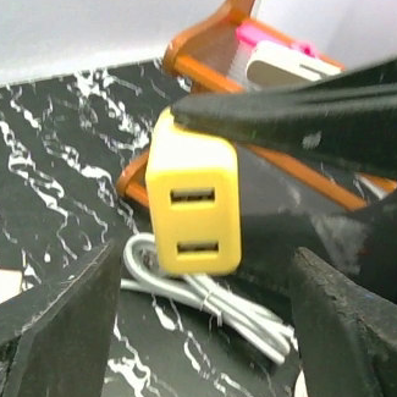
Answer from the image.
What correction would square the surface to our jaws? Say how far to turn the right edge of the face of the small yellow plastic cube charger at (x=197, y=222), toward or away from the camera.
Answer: Turn it away from the camera by 2 deg.
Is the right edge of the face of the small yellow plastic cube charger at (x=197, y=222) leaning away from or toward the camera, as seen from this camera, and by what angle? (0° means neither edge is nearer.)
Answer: Toward the camera by 5 deg.
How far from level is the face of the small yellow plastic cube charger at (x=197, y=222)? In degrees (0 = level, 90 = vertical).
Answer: 74 deg.
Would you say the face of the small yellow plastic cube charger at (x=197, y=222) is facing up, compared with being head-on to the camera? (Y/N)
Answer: N
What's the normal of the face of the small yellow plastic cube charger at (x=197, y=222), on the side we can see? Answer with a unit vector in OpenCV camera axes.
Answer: x=-0.07, y=0.49, z=-0.87
